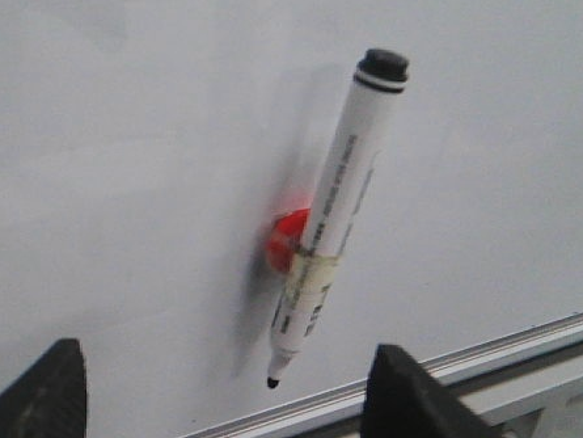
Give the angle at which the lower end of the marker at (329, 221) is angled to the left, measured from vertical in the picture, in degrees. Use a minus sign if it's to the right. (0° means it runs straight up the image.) 19
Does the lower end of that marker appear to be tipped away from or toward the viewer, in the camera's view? Away.
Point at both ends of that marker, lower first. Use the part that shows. (271, 387) and (389, 52)
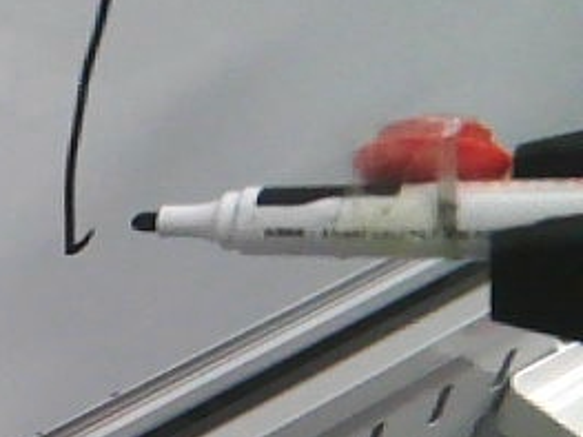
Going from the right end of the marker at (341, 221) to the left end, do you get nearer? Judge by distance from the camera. No.
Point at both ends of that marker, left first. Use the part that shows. (131, 223) and (581, 219)
